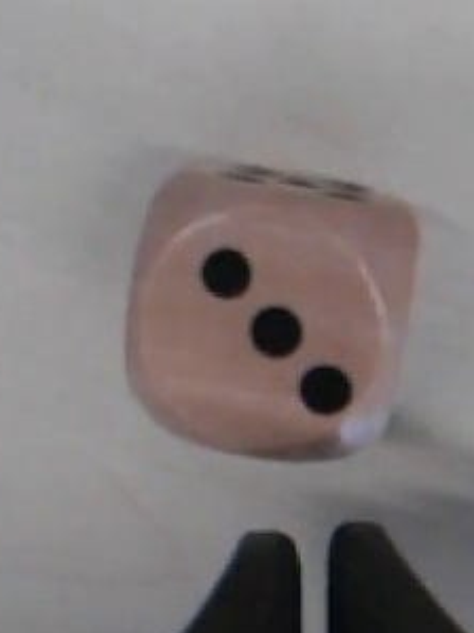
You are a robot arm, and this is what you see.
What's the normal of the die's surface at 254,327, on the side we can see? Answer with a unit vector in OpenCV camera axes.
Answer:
x=-0.11, y=0.22, z=-0.97
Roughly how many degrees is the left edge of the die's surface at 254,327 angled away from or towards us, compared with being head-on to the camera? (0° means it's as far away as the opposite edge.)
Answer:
away by 6°
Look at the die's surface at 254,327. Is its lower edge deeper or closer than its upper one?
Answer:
deeper
